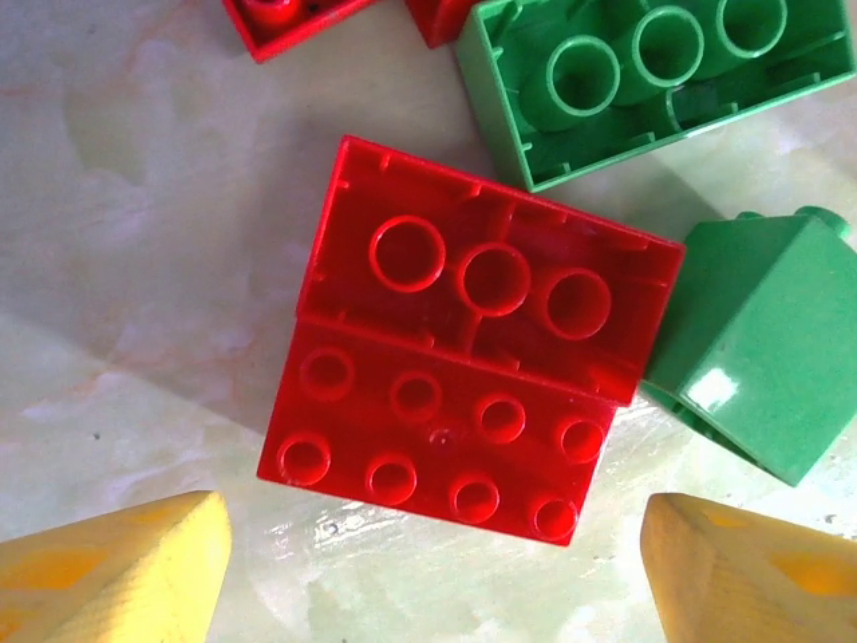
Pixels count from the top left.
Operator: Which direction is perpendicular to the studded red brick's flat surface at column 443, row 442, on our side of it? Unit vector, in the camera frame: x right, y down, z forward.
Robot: x=0.12, y=0.18, z=-0.98
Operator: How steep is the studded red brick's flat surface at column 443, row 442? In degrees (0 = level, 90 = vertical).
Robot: 2°
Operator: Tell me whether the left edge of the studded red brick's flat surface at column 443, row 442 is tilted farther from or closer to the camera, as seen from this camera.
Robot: closer
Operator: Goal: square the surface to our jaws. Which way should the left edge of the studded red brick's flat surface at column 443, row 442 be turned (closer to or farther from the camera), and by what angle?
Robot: turn it 8° farther from the camera
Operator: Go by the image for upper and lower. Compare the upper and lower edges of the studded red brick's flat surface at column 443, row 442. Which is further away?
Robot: lower
